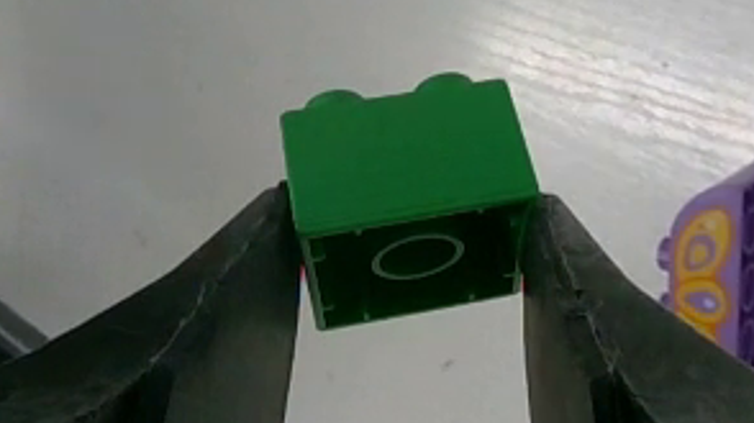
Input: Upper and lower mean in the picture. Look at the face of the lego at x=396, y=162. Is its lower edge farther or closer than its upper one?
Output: Closer
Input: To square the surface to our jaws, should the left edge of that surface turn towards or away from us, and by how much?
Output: Turn it away from us by 2 deg
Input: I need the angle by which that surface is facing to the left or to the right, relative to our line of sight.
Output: Left by 1 deg
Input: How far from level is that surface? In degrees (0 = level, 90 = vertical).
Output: 55 deg
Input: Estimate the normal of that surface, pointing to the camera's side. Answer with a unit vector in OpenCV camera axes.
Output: (-0.03, -0.46, -0.89)
